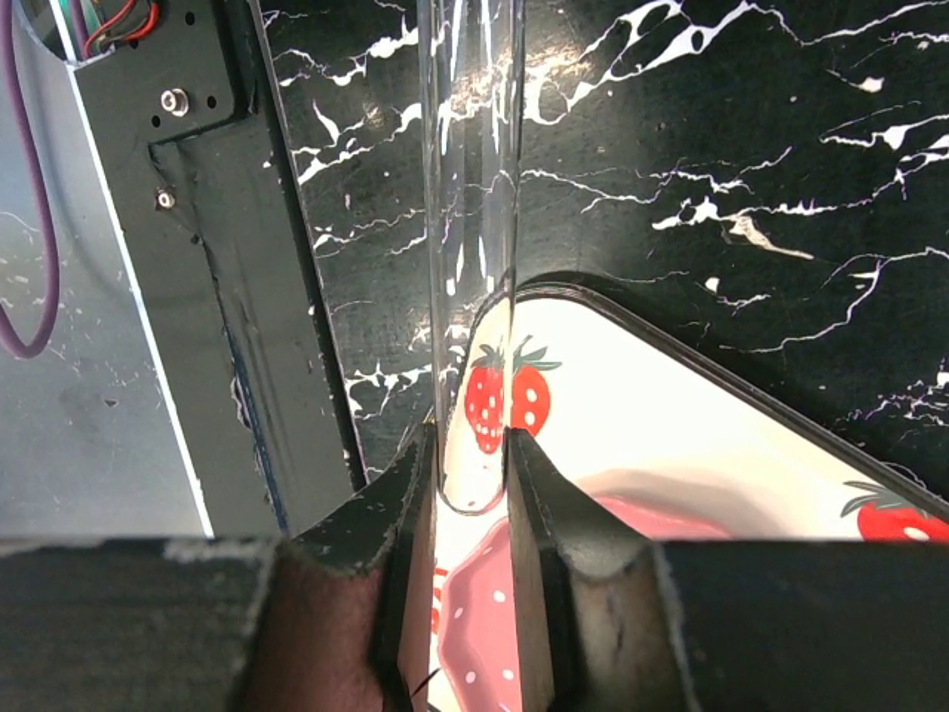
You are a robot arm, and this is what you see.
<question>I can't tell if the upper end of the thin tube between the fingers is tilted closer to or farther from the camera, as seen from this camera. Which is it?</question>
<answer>Closer</answer>
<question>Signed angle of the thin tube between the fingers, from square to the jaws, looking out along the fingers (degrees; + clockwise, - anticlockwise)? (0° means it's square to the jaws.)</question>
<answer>1</answer>
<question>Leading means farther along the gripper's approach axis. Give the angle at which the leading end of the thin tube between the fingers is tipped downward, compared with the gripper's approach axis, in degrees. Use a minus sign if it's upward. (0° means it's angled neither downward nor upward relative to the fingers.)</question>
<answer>-71</answer>
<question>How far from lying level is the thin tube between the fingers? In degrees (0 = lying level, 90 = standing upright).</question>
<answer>14 degrees</answer>
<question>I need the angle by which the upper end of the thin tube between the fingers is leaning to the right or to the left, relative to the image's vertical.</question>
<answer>0 degrees</answer>
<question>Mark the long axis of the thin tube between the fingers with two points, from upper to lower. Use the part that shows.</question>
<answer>[473, 0] and [472, 512]</answer>
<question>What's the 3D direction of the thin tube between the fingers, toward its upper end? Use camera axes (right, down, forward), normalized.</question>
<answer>[0.00, -0.87, -0.50]</answer>
